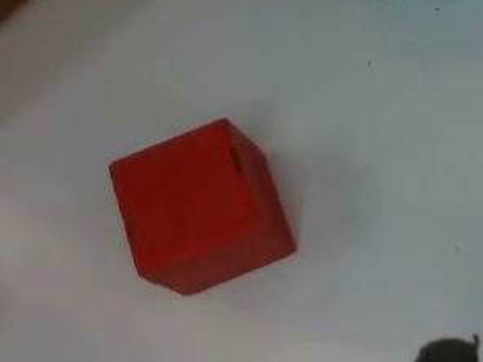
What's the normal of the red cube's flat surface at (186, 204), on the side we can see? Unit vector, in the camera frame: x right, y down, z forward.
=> x=-0.33, y=-0.28, z=-0.90
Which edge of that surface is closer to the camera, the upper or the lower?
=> lower
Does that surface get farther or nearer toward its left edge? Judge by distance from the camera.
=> farther
